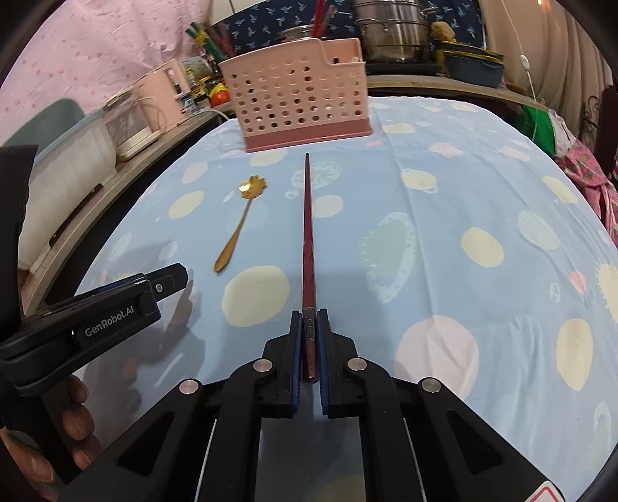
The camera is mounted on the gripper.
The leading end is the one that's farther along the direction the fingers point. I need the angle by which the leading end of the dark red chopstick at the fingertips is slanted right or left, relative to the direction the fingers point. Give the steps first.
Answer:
Ends: upper <307, 153>; lower <310, 383>
Axis, lower to upper (right, down, forward): (-0.01, -0.70, 0.72)
Fingers: (0.00, -0.22, 0.98)
Result: 1° left
